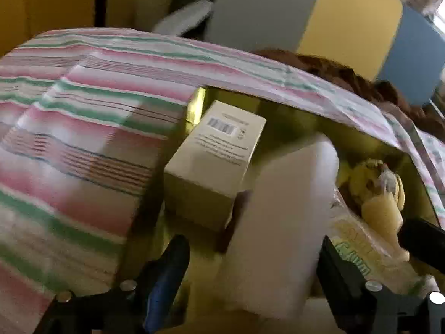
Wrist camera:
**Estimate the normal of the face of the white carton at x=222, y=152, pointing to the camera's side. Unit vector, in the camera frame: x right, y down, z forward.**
x=0.18, y=-0.64, z=-0.75

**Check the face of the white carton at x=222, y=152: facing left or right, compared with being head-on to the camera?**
right

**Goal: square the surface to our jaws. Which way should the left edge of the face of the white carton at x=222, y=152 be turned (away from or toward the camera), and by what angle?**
turn it 15 degrees away from the camera

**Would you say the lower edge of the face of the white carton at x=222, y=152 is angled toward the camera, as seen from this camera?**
yes

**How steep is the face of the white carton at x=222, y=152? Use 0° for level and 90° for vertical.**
1 degree

